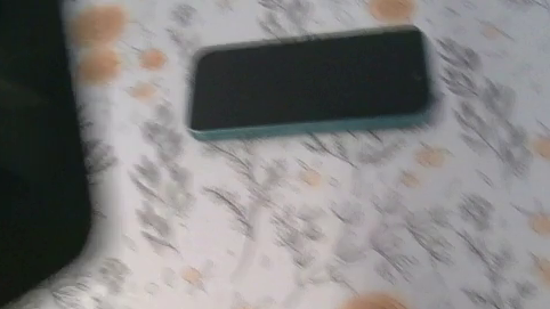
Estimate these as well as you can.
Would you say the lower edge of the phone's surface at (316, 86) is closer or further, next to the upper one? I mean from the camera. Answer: Closer.
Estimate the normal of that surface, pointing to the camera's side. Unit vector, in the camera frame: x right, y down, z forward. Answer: x=-0.10, y=-0.56, z=-0.82
